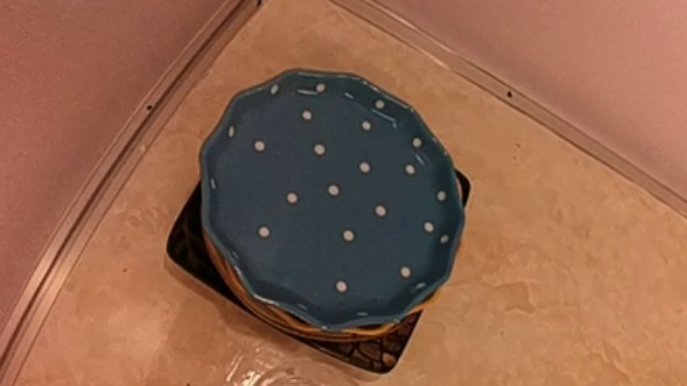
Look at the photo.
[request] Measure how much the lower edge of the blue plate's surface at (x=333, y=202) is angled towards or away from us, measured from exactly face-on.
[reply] towards by 23 degrees
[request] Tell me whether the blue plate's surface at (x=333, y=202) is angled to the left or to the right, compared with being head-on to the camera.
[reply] right
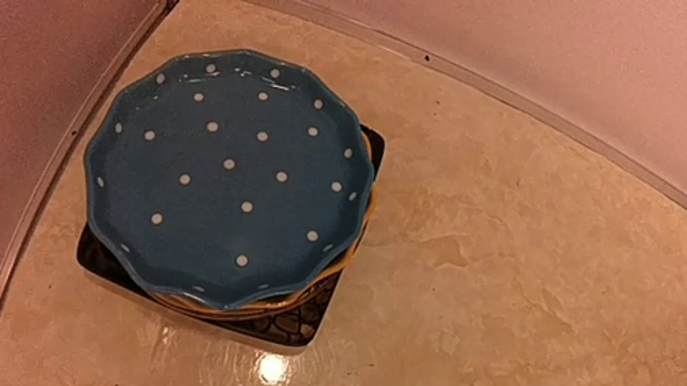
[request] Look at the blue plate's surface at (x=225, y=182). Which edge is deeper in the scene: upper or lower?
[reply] upper
